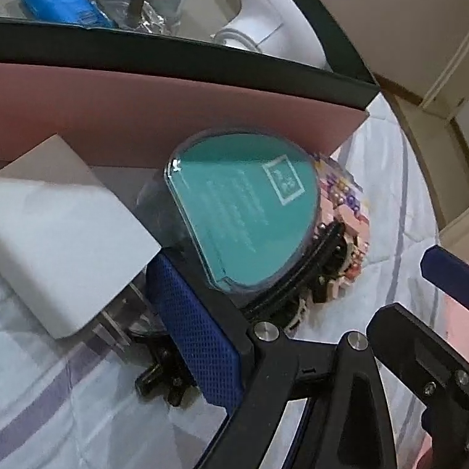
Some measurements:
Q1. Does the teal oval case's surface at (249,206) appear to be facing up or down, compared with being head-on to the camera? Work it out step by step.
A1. Normal (right, down, forward): x=0.62, y=-0.28, z=-0.73
Result: Up

